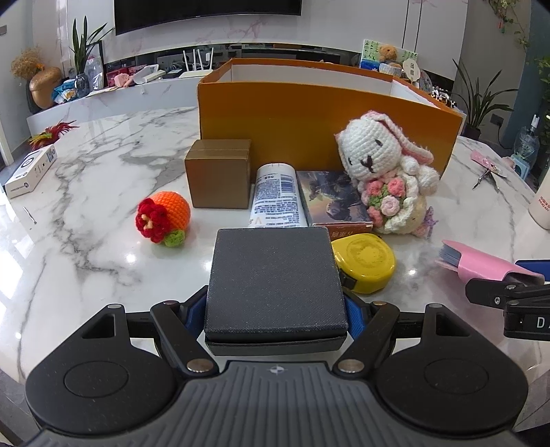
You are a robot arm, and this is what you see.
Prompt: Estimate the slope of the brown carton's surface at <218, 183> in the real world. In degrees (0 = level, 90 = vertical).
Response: 89°

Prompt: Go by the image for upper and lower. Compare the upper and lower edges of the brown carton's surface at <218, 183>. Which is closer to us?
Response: the upper edge

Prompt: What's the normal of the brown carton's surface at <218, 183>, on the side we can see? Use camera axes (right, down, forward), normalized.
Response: [0.00, 0.66, -0.75]

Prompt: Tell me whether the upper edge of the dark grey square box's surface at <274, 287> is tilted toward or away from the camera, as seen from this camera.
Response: away from the camera

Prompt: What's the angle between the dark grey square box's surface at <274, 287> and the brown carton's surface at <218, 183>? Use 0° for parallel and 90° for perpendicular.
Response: 88°

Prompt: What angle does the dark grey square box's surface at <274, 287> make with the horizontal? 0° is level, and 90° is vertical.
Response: 3°

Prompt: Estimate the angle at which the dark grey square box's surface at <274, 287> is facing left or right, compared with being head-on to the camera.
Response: left by 1°

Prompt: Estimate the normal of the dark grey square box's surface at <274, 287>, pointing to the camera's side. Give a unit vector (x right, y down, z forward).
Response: [-0.01, -0.73, -0.69]

